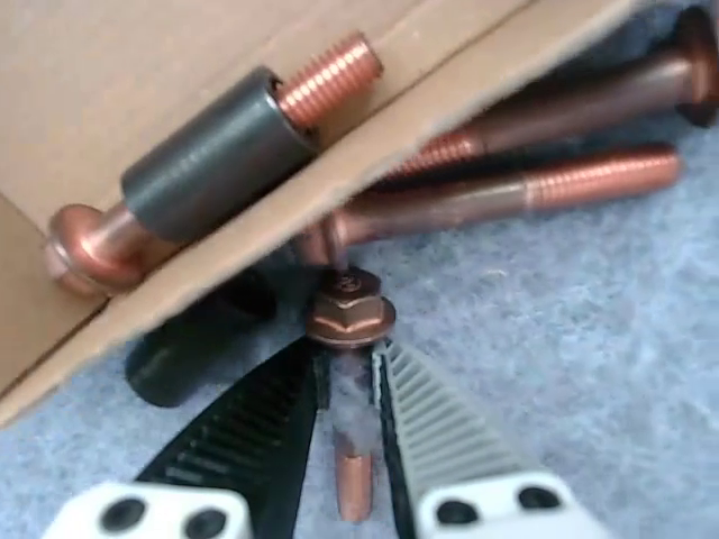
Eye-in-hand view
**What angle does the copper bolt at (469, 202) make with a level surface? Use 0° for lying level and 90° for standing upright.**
0°

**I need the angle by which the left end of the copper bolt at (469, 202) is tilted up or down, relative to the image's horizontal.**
11° down

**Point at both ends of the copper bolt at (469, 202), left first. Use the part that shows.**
(293, 237) and (680, 161)

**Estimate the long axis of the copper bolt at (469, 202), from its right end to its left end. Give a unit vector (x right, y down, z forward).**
(-0.98, 0.18, 0.12)

